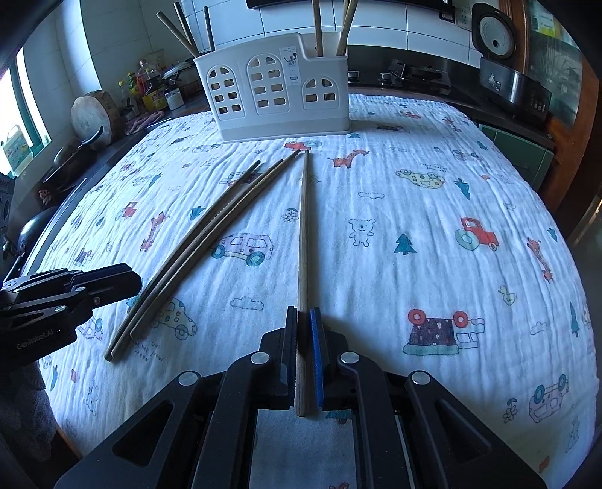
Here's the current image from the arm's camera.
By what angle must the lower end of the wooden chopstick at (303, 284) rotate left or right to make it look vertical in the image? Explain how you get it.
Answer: Ends: lower (300, 416); upper (304, 151)
Result: Turn it 1 degree right.
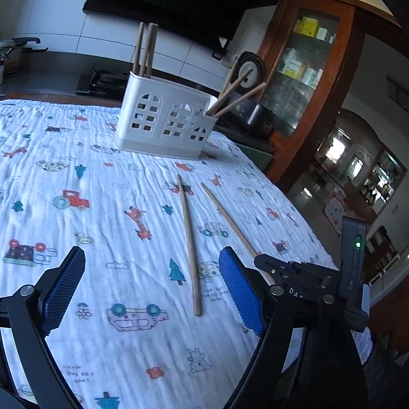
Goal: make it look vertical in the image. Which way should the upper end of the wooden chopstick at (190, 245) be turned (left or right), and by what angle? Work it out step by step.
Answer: Ends: upper (179, 174); lower (198, 316)
Result: Turn it 8 degrees right.
